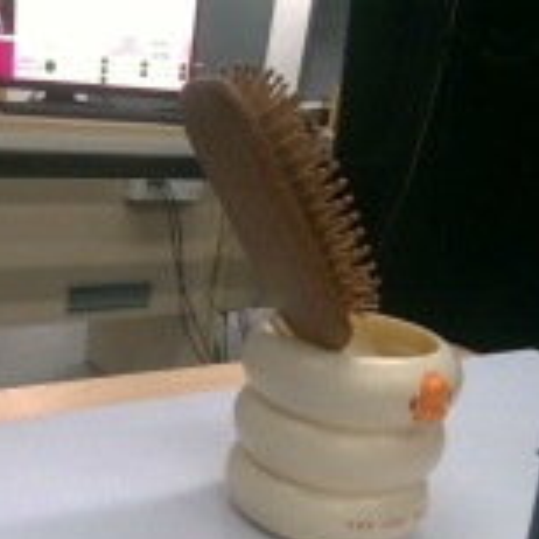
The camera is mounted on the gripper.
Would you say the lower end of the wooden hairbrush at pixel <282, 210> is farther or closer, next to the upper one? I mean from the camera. farther
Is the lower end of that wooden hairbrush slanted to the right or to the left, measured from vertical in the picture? right
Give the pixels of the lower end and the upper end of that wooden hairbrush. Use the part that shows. <340, 348> and <219, 65>
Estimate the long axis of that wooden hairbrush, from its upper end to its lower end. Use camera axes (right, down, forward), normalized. [0.40, 0.86, 0.31]
